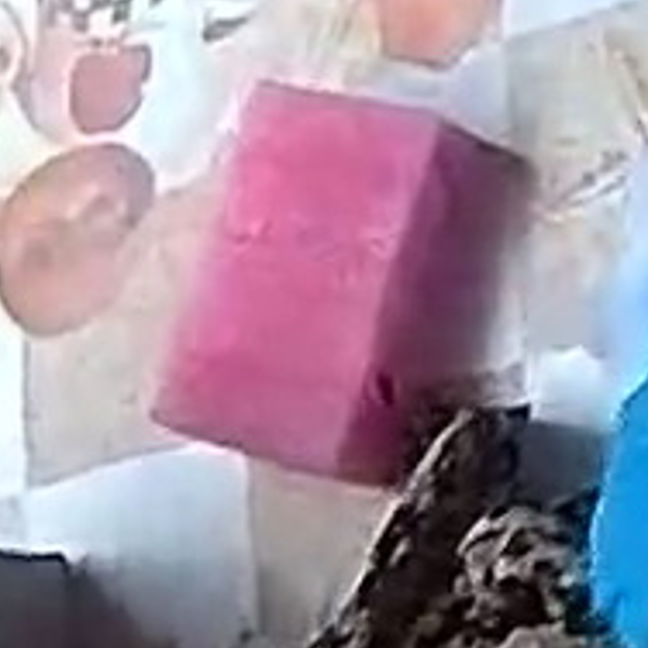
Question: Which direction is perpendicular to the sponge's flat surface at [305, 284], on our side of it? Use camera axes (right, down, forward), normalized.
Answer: (-0.50, -0.21, -0.84)

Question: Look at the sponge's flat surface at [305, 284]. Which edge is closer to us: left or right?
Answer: Right

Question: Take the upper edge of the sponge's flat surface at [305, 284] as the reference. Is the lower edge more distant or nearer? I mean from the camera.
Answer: Nearer

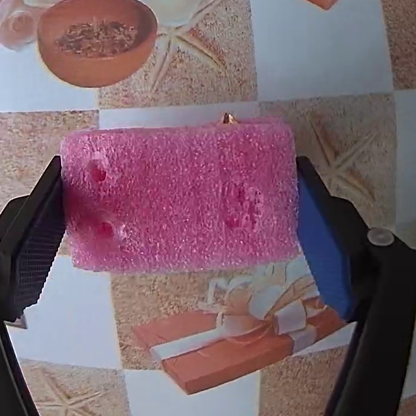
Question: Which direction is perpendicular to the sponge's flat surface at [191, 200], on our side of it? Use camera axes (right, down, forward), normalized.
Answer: (0.09, 0.25, -0.96)

